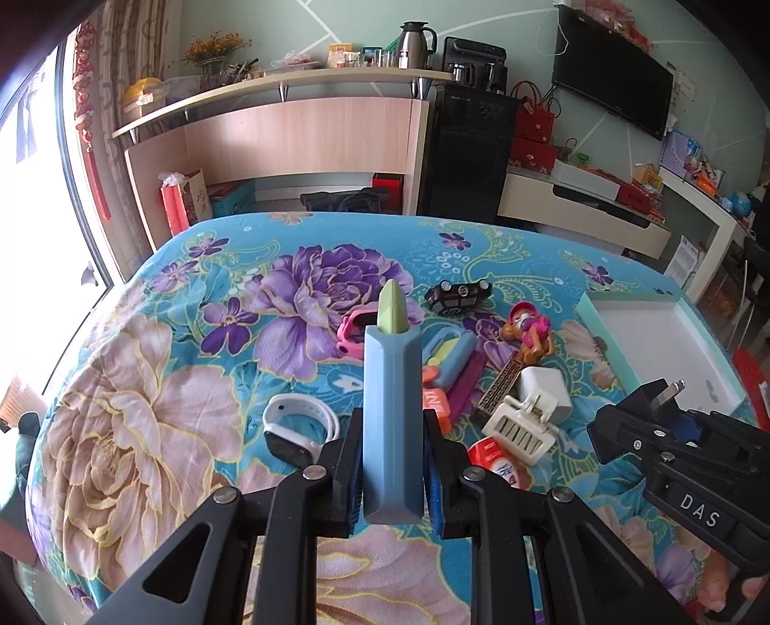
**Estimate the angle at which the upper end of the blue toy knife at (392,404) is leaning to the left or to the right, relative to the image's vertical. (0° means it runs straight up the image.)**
0°

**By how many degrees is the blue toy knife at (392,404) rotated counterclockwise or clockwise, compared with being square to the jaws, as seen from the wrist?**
0°

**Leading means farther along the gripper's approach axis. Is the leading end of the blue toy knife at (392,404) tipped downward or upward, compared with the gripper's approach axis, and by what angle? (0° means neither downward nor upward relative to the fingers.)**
upward by 49°

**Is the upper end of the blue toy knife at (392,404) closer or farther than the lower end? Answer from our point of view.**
farther

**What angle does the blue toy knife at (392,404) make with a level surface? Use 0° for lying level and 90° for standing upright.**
16°

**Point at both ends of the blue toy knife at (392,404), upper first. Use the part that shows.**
(392,281) and (392,525)

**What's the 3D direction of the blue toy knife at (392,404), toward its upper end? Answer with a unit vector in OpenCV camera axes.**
[0.01, -0.86, 0.51]

